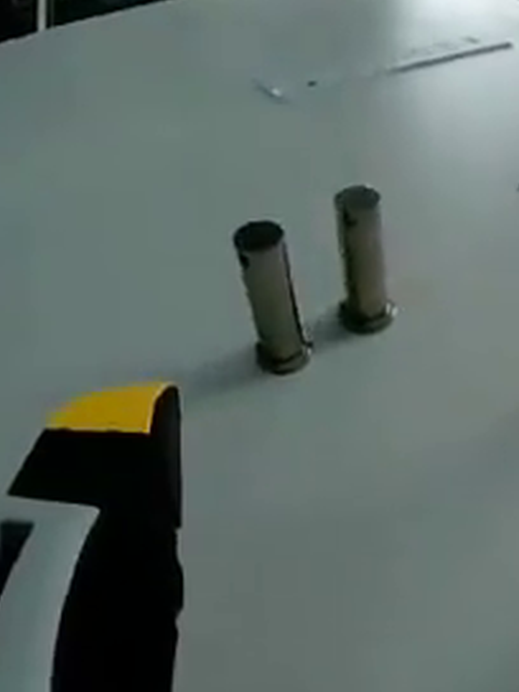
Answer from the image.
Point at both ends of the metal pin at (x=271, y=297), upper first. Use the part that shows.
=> (x=255, y=222) and (x=288, y=372)
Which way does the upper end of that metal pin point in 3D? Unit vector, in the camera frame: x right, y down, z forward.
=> (-0.18, -0.70, -0.69)
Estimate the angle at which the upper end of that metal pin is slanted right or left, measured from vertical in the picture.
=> left by 12°
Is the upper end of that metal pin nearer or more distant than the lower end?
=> nearer
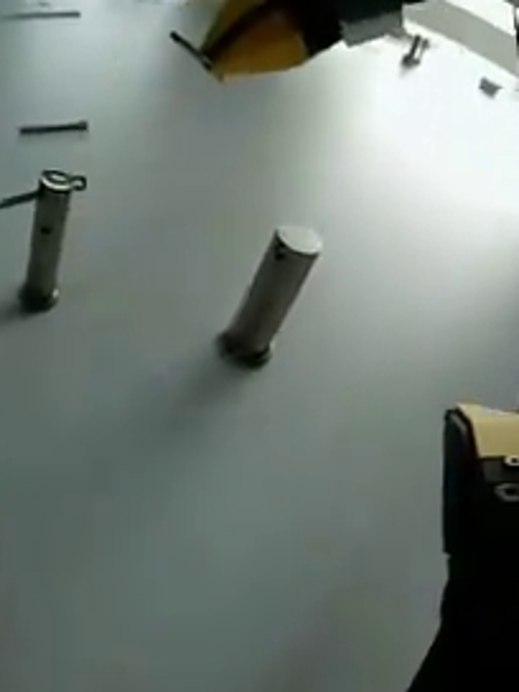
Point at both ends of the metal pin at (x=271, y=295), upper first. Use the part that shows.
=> (x=305, y=228) and (x=235, y=361)
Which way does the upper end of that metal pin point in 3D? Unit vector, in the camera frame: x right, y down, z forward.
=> (0.35, -0.62, -0.70)
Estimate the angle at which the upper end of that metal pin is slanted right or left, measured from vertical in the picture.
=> right by 28°
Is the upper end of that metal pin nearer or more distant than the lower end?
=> nearer
